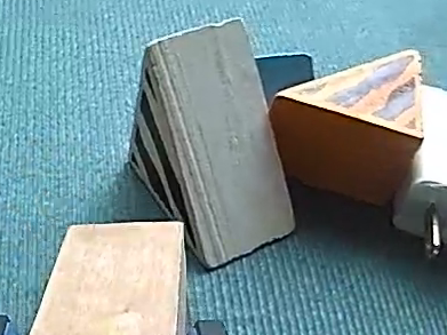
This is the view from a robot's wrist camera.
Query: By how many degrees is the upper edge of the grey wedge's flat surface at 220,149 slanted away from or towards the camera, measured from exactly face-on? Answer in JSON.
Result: {"direction": "none", "degrees": 0}
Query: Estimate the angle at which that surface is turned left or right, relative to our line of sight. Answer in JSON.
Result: {"direction": "right", "degrees": 32}
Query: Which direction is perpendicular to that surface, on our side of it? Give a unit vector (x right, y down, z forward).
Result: [0.53, 0.02, -0.85]
